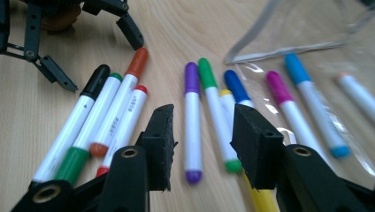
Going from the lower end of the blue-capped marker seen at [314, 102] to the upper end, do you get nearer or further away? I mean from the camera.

further away

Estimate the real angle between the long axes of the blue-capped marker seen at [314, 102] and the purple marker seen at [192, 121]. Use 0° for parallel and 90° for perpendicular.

7 deg

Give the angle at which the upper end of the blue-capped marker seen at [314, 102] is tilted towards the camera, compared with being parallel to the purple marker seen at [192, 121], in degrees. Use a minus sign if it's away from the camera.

5

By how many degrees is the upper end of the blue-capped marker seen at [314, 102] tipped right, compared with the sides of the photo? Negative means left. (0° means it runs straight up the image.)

-28

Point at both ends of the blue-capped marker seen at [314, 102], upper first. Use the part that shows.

[288, 53] and [343, 157]

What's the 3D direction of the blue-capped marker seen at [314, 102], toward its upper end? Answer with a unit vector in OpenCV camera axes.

x=-0.12, y=-0.86, z=0.49

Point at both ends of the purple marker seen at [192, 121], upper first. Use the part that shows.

[192, 62] and [193, 183]

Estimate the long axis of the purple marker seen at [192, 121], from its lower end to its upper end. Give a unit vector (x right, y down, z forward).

x=0.00, y=-0.86, z=0.50

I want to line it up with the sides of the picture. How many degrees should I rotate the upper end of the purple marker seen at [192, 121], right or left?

turn it right by 1 deg

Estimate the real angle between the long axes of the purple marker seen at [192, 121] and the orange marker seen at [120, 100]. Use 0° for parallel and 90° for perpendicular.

11 deg

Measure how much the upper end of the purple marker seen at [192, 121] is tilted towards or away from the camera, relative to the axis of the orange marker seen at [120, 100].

towards the camera by 2 deg

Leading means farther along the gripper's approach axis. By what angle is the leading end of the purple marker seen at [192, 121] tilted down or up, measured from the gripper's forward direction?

up by 43 deg

